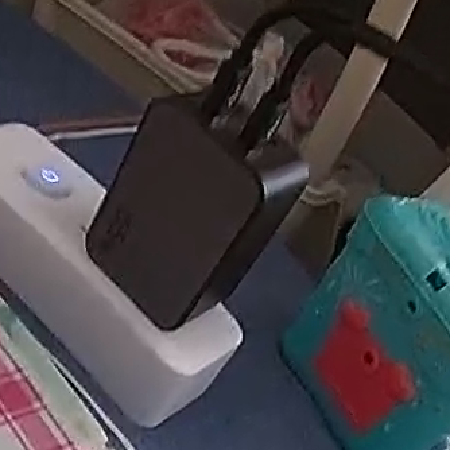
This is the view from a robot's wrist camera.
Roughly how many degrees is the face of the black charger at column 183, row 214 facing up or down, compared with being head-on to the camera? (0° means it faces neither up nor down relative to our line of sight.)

Down by 19 deg.

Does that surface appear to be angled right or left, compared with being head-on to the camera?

Left.

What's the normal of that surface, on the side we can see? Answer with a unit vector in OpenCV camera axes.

[-0.45, 0.29, -0.85]

